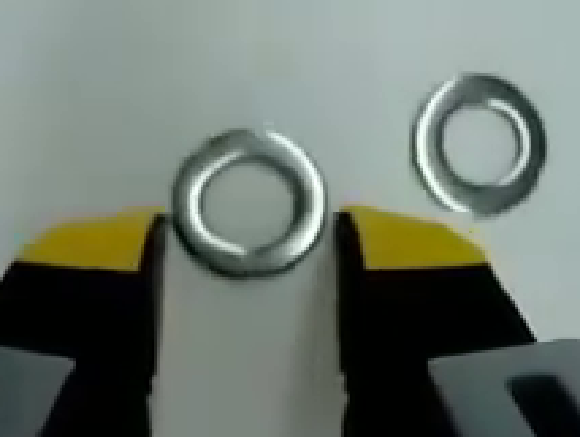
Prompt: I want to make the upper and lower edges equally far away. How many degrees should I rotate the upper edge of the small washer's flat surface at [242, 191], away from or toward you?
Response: turn it toward me by 7°

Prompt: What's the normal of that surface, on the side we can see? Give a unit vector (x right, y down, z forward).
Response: (0.05, -0.08, -1.00)

